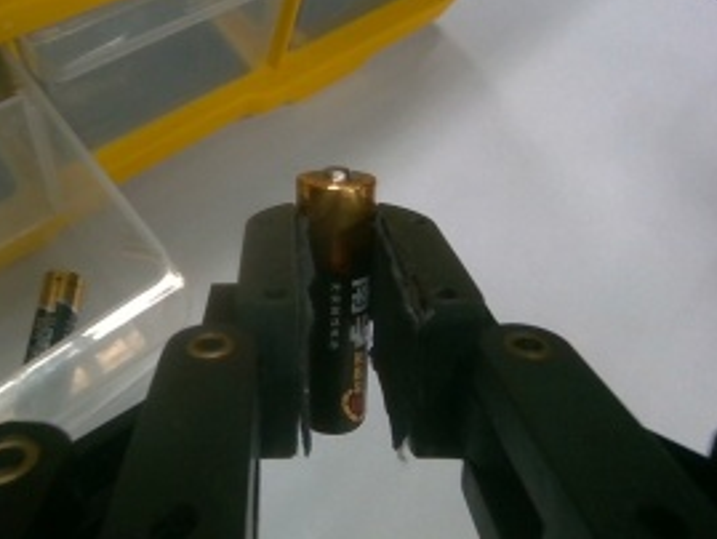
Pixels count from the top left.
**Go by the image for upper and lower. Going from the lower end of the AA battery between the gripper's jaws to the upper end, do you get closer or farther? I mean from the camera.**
closer

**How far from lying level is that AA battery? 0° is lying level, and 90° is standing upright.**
43°

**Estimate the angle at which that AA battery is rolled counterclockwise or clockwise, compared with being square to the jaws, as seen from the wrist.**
counterclockwise by 2°

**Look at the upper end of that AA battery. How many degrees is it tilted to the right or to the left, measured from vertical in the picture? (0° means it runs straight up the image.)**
0°

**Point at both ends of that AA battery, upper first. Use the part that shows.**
(340, 166) and (339, 433)

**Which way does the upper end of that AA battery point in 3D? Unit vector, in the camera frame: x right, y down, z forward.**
(0.02, -0.92, -0.38)

